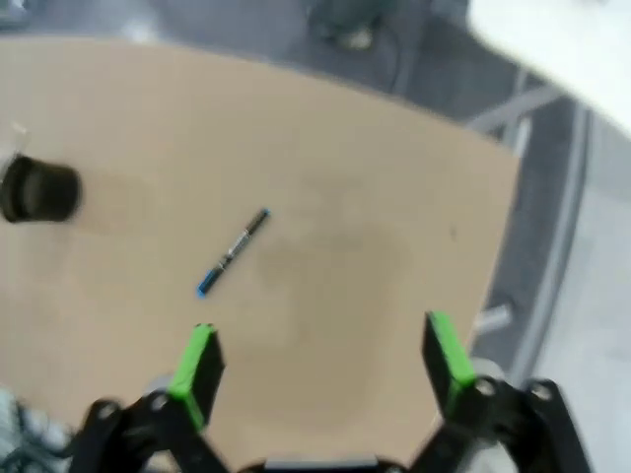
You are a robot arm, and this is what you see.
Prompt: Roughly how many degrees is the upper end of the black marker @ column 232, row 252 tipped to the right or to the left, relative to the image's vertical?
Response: to the right by 39 degrees

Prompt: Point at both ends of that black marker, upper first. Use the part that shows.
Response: column 267, row 209 and column 198, row 295

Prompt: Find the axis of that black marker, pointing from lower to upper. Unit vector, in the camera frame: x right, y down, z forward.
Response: [0.64, -0.77, 0.04]

